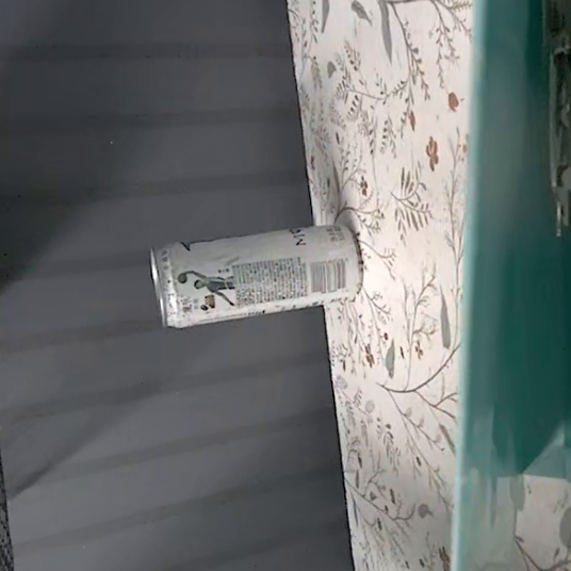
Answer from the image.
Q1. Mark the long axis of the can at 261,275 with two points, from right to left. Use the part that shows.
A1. 359,257 and 156,294

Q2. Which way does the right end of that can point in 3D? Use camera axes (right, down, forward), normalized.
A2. (0.96, -0.18, 0.21)

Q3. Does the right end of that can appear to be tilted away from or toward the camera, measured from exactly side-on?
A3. away

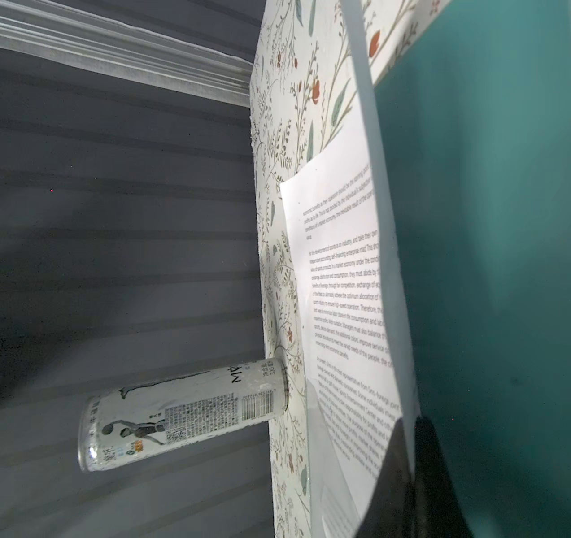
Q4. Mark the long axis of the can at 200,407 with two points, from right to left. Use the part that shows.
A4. 288,385 and 79,437

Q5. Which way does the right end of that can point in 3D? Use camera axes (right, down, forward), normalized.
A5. (0.98, -0.04, 0.21)

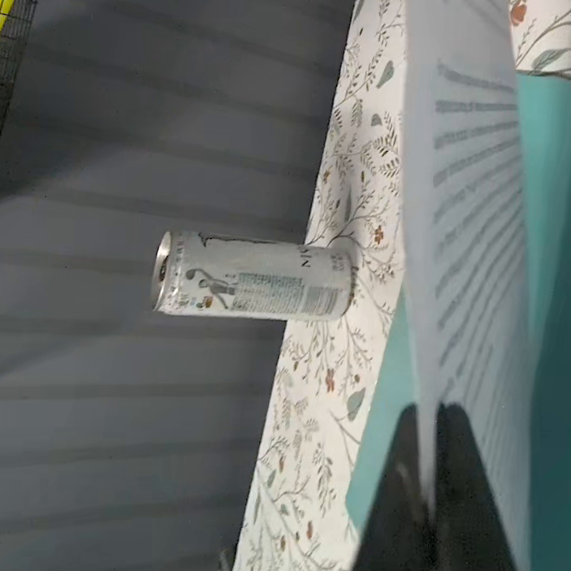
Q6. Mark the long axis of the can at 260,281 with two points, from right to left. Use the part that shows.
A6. 358,291 and 153,269

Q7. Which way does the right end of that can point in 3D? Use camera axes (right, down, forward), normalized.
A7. (0.93, 0.13, 0.34)

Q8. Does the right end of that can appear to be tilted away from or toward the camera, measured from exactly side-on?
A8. away

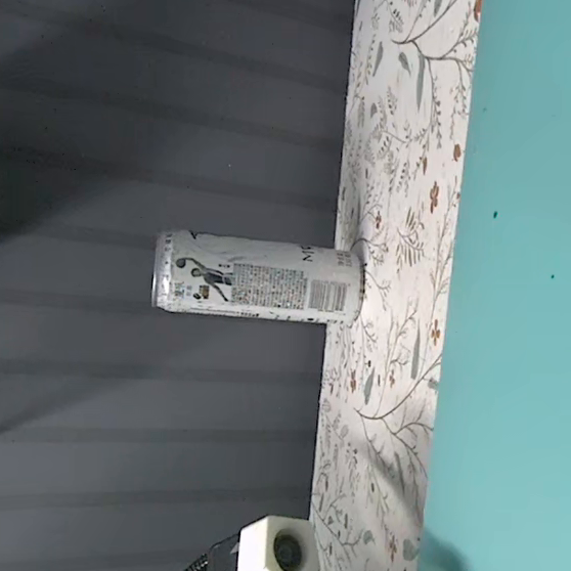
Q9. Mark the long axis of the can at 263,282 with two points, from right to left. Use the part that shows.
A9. 362,294 and 154,267

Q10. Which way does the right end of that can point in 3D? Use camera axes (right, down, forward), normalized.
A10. (0.98, 0.12, 0.15)

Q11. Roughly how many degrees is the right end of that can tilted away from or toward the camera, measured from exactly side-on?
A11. 7° away

